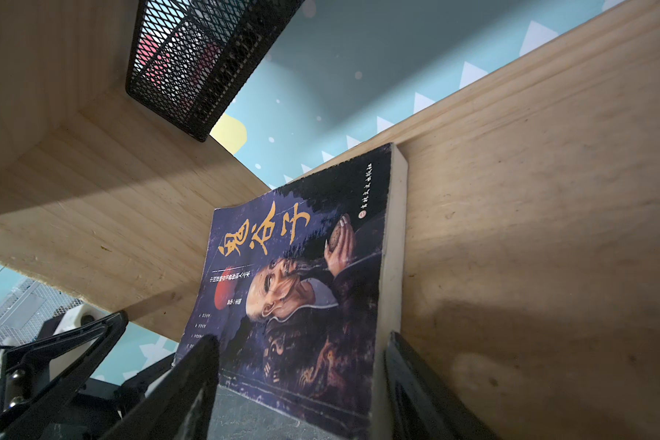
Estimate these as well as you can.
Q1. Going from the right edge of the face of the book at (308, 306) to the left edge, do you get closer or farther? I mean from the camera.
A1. farther

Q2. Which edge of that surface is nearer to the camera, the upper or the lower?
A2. the lower edge

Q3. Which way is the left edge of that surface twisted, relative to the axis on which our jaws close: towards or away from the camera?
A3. away from the camera

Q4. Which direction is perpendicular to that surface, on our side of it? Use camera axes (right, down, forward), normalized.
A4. [-0.60, -0.47, -0.65]

